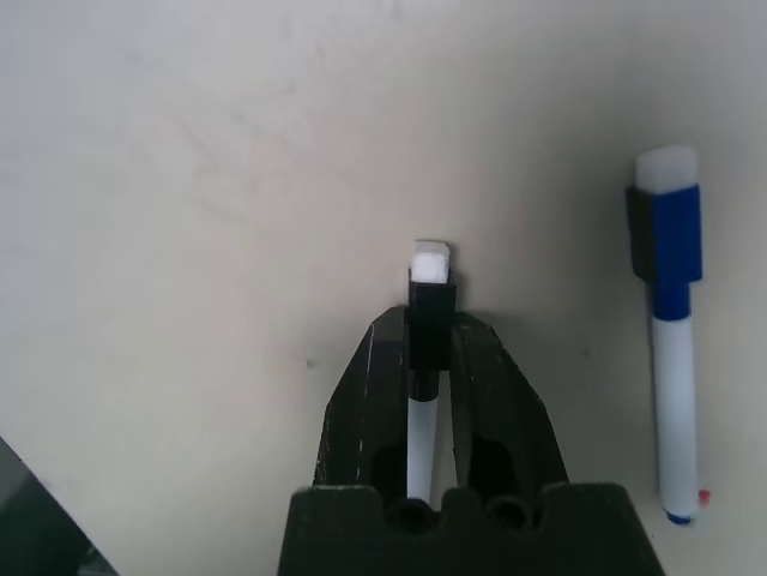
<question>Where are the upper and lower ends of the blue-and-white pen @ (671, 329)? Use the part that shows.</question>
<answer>(661, 147) and (680, 524)</answer>
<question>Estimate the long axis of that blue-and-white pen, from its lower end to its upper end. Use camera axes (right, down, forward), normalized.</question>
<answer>(-0.28, -0.88, -0.39)</answer>
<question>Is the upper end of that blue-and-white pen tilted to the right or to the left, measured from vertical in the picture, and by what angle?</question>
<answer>3° to the left</answer>
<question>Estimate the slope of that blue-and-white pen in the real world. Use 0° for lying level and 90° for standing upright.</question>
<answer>4°</answer>
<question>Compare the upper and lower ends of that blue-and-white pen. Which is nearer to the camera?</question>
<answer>the upper end</answer>
